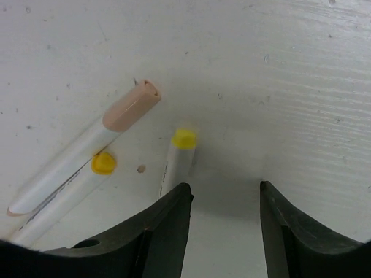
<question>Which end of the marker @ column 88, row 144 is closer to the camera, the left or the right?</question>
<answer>the right end</answer>
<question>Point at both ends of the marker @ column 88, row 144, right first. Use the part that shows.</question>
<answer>column 154, row 86 and column 9, row 215</answer>
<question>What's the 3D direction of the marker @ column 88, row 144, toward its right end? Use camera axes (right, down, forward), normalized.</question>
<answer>(0.72, -0.56, -0.40)</answer>
